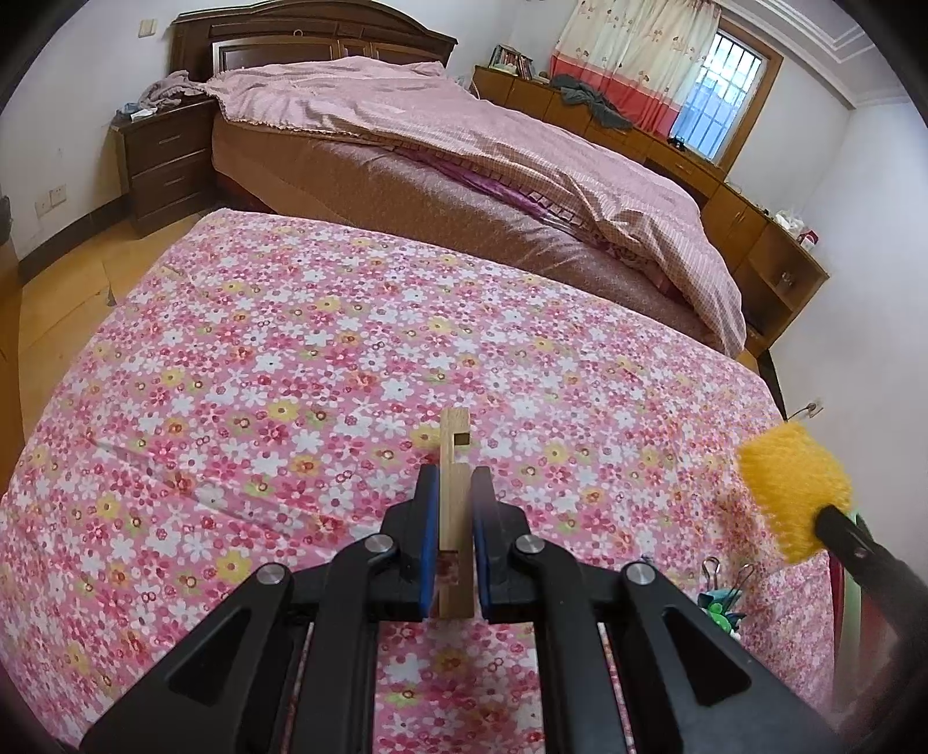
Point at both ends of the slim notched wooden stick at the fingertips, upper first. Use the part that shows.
x=449, y=408 and x=464, y=618

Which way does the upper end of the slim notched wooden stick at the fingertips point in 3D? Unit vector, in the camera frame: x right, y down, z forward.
x=-0.08, y=-0.74, z=0.67

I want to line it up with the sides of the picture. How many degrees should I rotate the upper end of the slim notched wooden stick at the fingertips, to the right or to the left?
turn it 4° right

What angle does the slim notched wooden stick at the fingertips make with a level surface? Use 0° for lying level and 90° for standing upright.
2°

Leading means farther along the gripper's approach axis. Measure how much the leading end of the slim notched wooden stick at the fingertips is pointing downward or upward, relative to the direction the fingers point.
34° up

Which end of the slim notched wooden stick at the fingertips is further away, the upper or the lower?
upper

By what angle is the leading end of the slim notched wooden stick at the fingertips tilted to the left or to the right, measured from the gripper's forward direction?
4° left

